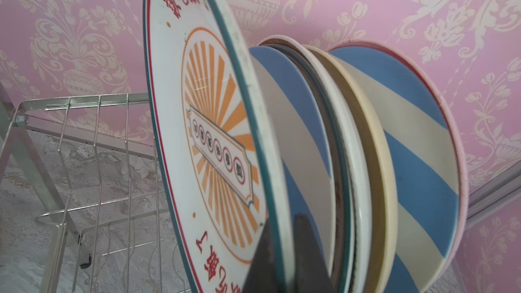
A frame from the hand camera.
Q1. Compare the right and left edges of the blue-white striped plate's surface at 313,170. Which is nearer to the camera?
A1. the right edge

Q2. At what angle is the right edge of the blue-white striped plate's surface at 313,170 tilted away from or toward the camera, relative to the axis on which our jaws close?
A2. toward the camera by 57°

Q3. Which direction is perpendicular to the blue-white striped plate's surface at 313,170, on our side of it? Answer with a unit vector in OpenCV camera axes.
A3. [-0.88, -0.04, -0.47]

